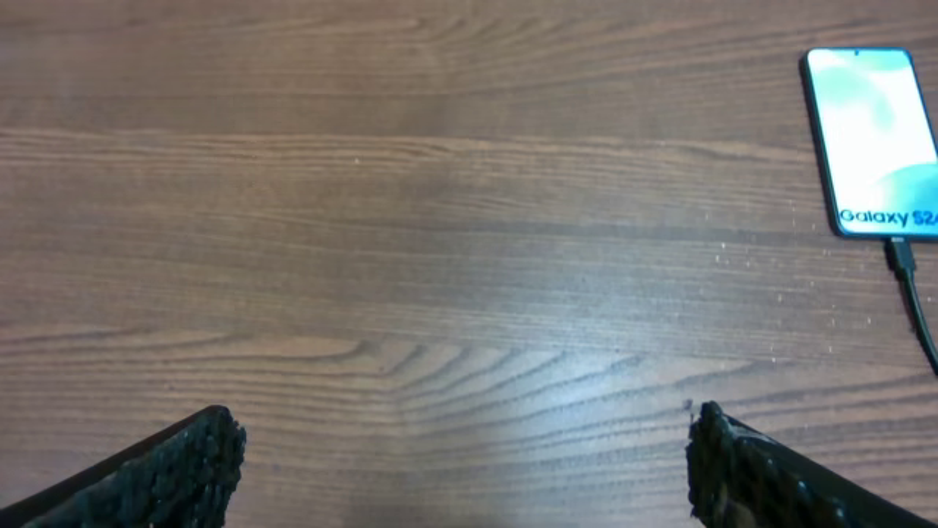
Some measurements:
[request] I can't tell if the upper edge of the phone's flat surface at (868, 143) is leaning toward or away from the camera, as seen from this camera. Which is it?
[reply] away from the camera
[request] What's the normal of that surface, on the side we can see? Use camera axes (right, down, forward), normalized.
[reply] (-0.07, -0.31, -0.95)
